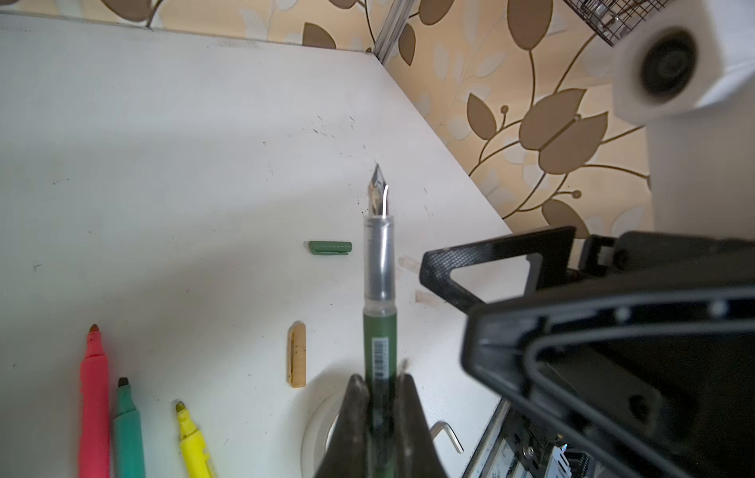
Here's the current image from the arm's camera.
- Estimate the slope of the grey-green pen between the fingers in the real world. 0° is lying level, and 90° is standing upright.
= 27 degrees.
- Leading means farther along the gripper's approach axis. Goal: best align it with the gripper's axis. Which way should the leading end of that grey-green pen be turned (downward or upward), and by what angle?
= Turn it 60 degrees downward.
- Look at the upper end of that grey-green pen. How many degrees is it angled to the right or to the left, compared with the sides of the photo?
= 0 degrees.
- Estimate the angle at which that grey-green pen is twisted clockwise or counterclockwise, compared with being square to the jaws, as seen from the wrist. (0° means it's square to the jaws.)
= 0 degrees.
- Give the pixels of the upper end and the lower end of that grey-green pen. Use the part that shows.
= (x=380, y=165) and (x=379, y=477)
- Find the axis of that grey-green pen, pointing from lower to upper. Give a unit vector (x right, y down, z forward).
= (0.00, -1.00, 0.05)
